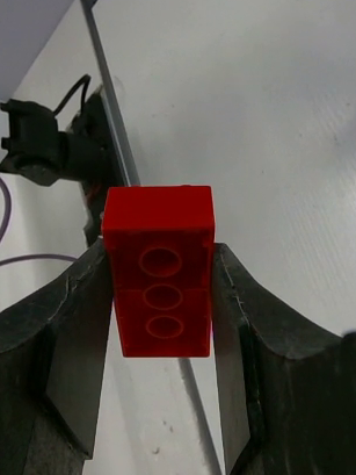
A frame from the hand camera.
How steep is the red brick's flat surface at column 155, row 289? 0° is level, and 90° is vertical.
63°.
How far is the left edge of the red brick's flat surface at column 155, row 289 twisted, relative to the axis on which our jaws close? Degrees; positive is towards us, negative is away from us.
1
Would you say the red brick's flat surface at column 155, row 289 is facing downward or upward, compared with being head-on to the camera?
Down.
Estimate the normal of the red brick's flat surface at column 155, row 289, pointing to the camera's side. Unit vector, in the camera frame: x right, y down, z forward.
[0.01, 0.68, -0.73]
